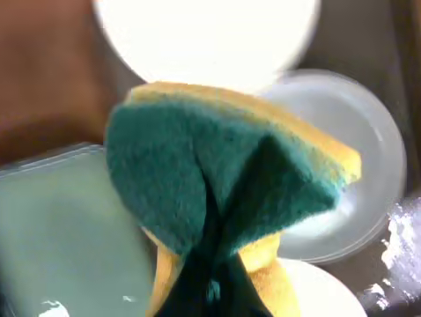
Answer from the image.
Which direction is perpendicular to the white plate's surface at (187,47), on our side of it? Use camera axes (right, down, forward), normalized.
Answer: x=-0.06, y=0.14, z=-0.99
